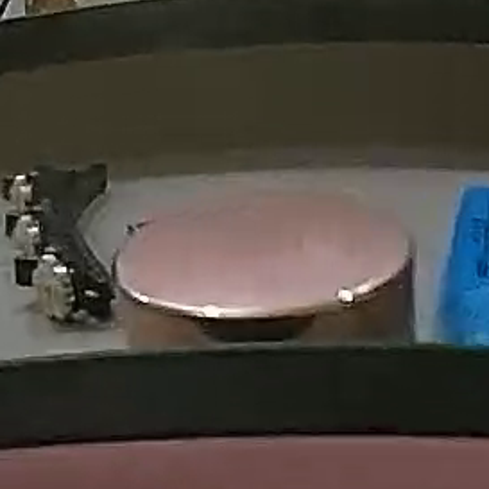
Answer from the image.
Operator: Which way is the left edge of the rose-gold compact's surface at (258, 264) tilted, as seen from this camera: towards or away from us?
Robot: Away from us.
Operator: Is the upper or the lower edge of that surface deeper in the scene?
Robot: The upper edge.
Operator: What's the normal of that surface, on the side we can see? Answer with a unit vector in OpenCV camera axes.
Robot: x=-0.12, y=-0.87, z=-0.47
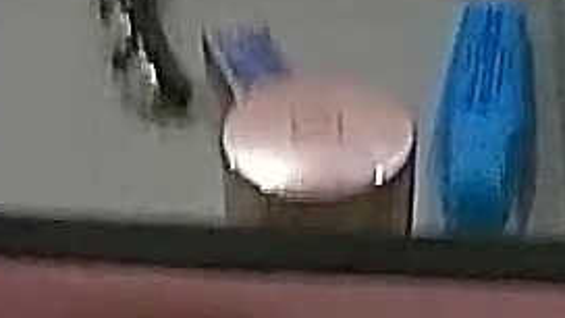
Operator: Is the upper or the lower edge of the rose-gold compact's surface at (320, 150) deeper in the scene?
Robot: The upper edge.
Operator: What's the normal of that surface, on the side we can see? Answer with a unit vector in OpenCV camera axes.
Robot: x=-0.05, y=-0.74, z=-0.67
